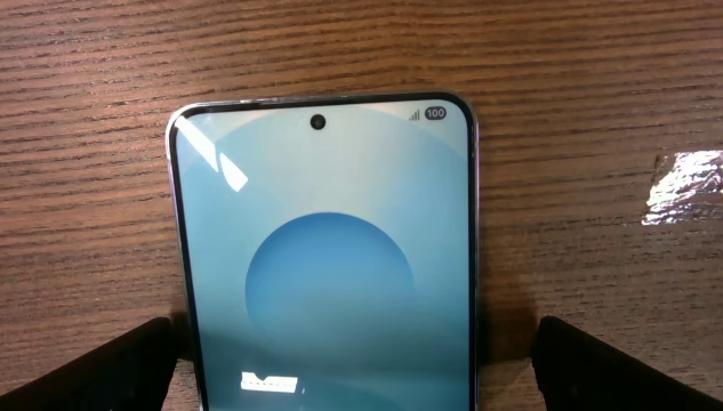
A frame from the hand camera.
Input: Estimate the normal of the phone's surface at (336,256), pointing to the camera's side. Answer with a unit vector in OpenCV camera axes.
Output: (0.01, 0.16, -0.99)
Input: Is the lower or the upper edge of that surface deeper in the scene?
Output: lower
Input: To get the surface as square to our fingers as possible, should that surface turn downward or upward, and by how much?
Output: turn it 17° down
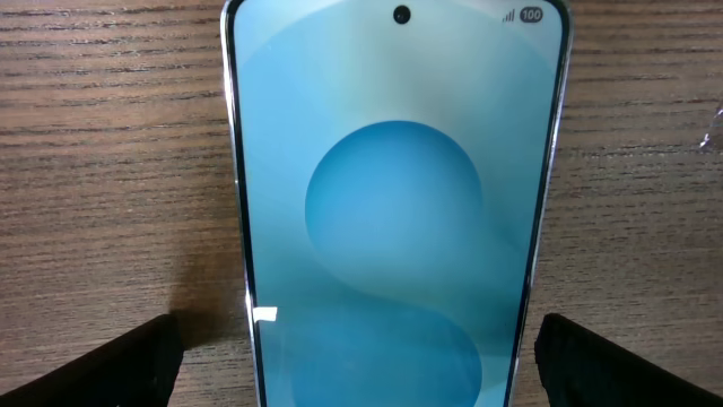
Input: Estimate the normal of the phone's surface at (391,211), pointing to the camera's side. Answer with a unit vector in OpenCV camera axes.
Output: (0.06, 0.29, -0.95)
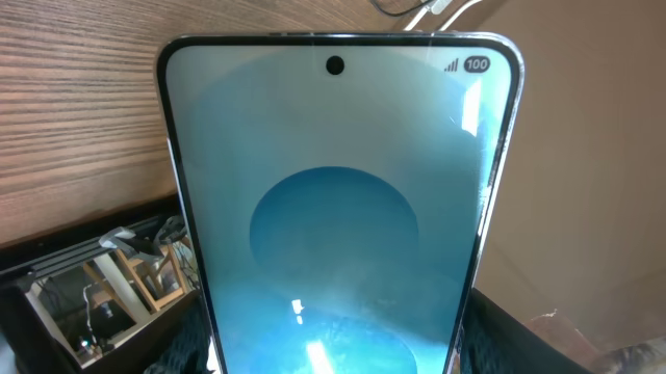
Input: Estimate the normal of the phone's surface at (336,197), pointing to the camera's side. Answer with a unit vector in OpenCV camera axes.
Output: (-0.06, 0.40, -0.91)
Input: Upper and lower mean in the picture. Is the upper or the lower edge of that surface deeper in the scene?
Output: lower
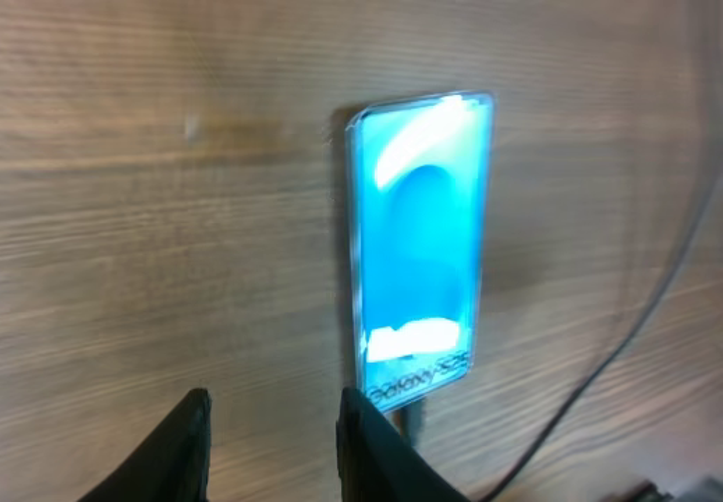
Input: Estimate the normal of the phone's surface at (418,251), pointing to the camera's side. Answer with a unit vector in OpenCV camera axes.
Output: (0.57, 0.29, -0.77)
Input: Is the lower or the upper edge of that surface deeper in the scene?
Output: lower
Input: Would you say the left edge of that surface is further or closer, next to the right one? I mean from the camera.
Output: closer
